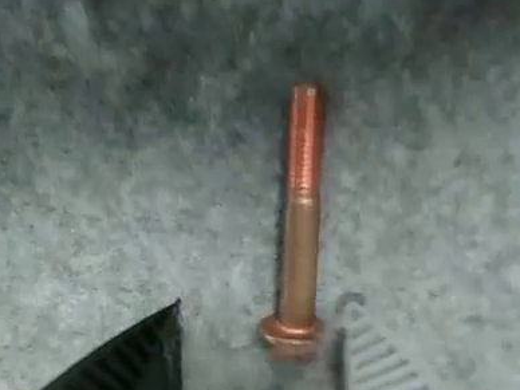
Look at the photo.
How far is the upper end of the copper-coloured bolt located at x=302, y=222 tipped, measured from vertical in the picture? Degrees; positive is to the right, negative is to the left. 4
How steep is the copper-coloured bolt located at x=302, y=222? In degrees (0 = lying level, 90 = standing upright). 2 deg.
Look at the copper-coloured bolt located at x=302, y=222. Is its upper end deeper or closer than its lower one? Closer.
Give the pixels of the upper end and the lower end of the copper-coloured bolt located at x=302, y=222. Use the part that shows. x=311, y=83 and x=293, y=359
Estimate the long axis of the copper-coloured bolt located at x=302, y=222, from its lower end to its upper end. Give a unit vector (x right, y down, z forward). x=0.04, y=-0.98, z=-0.20
